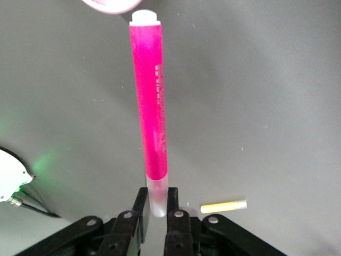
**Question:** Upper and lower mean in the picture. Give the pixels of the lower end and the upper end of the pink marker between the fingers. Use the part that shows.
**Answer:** (160, 216) and (143, 9)

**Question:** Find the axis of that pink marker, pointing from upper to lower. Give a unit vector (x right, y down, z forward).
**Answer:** (0.02, 0.82, 0.57)

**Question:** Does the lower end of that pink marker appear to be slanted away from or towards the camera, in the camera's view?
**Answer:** Away from the camera

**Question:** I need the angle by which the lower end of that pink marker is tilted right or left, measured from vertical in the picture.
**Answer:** Right by 5°

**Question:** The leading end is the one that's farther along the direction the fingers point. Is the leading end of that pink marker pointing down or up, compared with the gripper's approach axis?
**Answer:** Down

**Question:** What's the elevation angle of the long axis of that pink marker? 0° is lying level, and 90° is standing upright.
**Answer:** 5°

